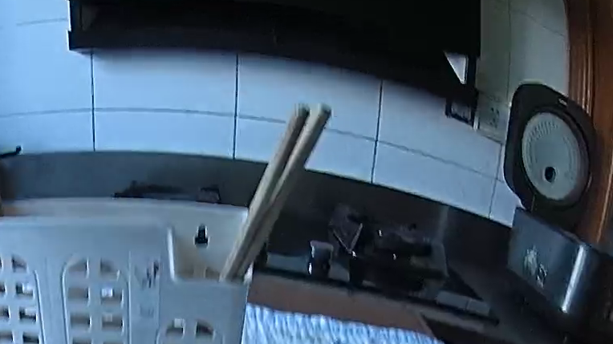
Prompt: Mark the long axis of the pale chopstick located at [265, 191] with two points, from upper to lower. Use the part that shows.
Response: [303, 104] and [225, 279]

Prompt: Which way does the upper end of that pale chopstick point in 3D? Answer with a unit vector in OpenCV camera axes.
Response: (0.40, -0.78, -0.48)

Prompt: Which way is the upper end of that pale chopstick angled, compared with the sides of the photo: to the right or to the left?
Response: Right

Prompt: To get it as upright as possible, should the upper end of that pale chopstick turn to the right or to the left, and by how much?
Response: Turn it 17° left

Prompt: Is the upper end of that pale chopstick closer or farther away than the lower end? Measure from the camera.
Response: Closer

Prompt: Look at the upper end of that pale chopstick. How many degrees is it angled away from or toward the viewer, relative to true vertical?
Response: 27° toward

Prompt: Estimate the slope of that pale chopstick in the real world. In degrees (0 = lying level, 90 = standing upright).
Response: 59°

